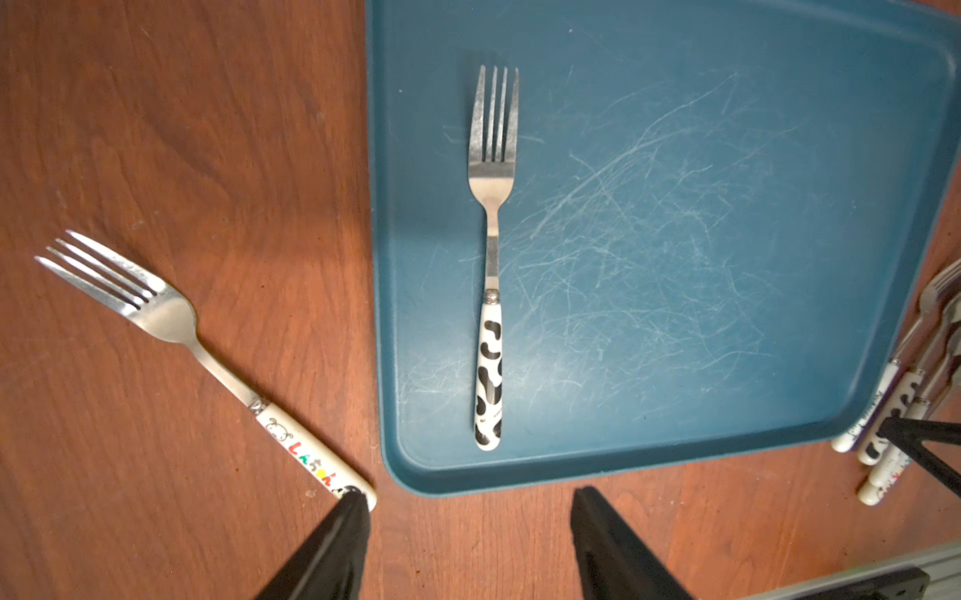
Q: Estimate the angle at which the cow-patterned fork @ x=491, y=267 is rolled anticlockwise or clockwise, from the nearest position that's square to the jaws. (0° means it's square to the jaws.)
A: 1° clockwise
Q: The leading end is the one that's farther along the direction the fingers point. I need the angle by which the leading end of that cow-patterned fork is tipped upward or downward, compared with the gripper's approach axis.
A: 74° upward
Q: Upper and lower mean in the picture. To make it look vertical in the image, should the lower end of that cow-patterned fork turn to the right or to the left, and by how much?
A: Turn it 1° to the right
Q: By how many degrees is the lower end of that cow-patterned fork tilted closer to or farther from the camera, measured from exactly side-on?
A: 7° farther from the camera
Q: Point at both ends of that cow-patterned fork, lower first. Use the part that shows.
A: x=487, y=450 and x=494, y=65
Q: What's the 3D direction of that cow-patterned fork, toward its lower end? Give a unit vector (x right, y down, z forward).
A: [-0.01, 0.98, 0.18]
